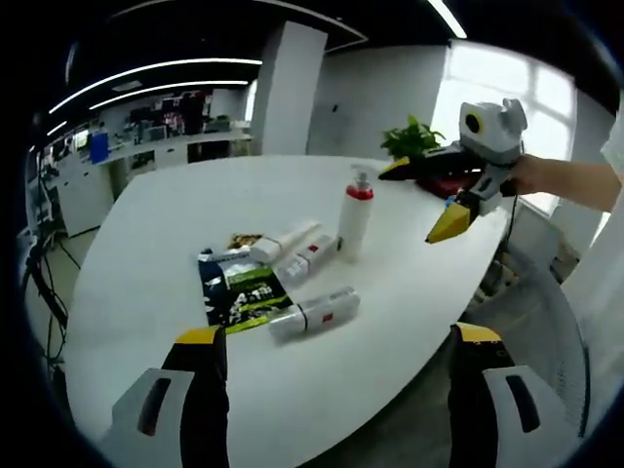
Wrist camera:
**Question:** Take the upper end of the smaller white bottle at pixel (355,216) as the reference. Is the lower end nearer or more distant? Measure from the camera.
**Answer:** More distant.

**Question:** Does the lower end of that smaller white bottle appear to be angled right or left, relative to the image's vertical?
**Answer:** Left.

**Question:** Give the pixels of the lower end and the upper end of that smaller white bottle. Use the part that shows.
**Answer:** (346,261) and (363,171)

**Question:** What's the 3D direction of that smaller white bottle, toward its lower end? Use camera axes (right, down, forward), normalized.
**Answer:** (-0.09, 0.90, 0.44)

